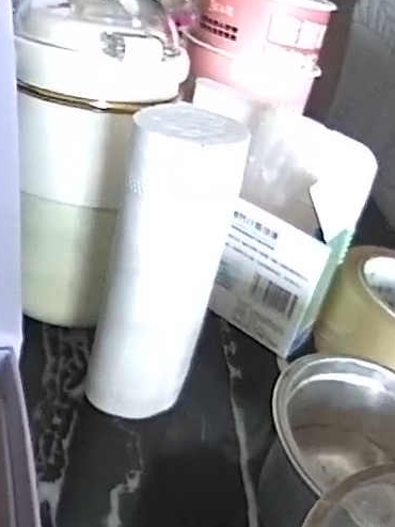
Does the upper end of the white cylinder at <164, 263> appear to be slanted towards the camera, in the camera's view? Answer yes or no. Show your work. Ends: upper <196, 107>; lower <125, 418>
Axis, lower to upper (right, down, forward): (0.24, -0.84, -0.49)
Result: Yes
